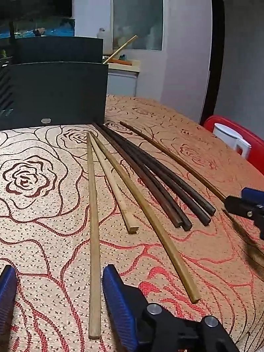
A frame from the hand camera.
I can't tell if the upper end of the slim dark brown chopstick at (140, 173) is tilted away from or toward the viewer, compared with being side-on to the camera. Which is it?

Away from the viewer

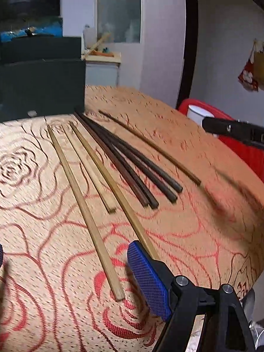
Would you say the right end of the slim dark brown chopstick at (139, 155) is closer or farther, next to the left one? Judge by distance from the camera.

Closer

